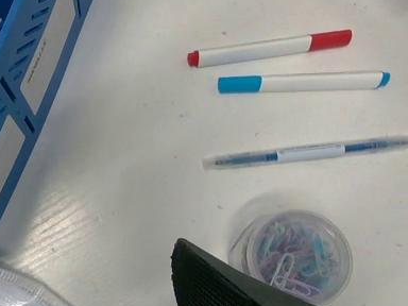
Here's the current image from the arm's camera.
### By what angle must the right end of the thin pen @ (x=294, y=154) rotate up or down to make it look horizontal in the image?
turn it 6° down

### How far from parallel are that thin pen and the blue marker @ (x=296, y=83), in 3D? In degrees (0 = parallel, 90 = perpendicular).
6°

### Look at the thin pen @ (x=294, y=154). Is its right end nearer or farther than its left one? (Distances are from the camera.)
farther

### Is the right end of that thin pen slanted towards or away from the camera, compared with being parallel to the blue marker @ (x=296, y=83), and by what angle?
2° towards the camera

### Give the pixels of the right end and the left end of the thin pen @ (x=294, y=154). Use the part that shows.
(x=407, y=142) and (x=203, y=164)

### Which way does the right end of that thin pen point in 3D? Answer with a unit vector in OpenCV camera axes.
[0.98, -0.10, 0.19]

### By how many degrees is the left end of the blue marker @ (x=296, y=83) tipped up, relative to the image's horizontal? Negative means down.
-2

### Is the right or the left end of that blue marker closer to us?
the left end

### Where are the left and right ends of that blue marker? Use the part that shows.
(x=217, y=85) and (x=389, y=80)

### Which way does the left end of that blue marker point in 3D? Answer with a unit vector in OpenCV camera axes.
[-0.98, 0.00, -0.22]

